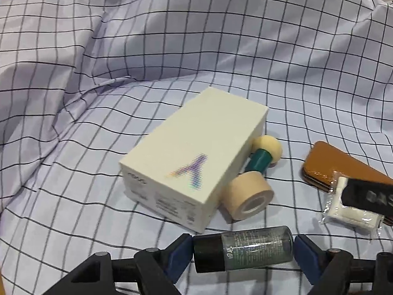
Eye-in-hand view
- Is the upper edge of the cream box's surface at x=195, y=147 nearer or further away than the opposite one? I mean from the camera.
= further away
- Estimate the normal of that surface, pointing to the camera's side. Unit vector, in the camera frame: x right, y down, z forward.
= (0.05, -0.75, -0.66)
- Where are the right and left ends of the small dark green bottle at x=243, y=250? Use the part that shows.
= x=293, y=243 and x=194, y=256
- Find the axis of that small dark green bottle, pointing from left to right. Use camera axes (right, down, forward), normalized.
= (0.99, -0.10, -0.06)
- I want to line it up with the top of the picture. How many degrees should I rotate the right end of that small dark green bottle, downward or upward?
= turn it downward by 8°
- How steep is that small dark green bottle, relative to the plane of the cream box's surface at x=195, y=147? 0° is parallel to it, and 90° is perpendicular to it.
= 10°
